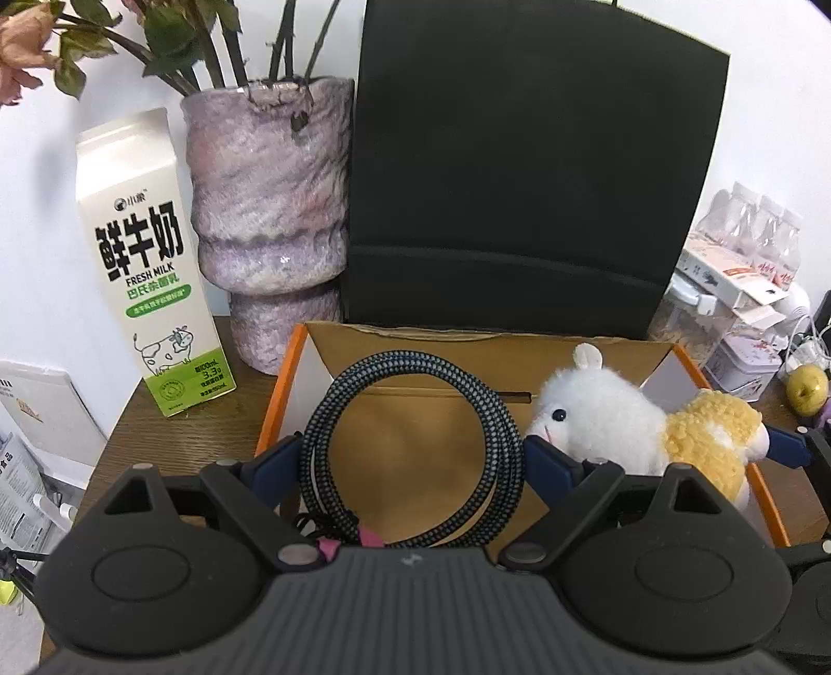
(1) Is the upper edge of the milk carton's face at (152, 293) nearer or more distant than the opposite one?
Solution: nearer
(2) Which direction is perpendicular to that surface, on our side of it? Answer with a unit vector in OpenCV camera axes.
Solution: x=0.60, y=0.52, z=-0.61
